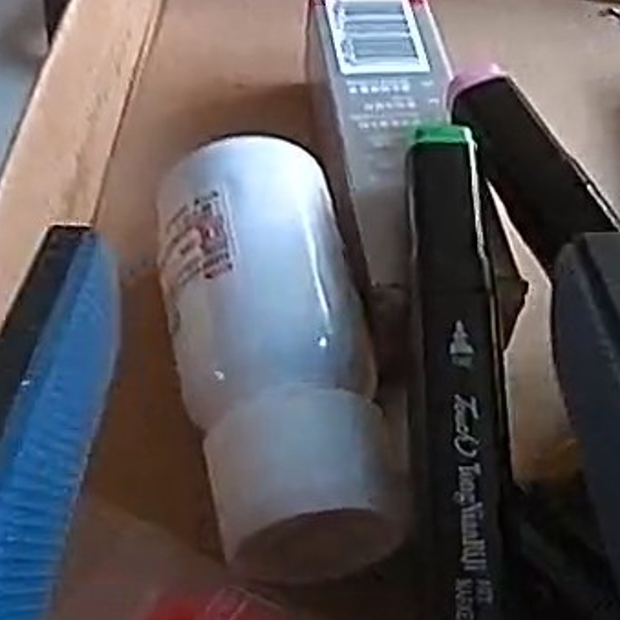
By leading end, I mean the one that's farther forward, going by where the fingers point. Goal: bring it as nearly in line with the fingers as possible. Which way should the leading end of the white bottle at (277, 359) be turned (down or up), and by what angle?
Turn it down by 28°
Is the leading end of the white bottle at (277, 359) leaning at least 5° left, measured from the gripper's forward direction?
Yes
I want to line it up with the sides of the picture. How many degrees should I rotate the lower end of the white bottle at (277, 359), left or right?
Turn it left by 12°
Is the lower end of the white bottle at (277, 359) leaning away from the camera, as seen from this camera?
No
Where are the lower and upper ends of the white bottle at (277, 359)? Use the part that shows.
(327, 579) and (230, 137)
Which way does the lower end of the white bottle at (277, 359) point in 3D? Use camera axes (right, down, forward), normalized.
[0.20, 0.84, -0.50]
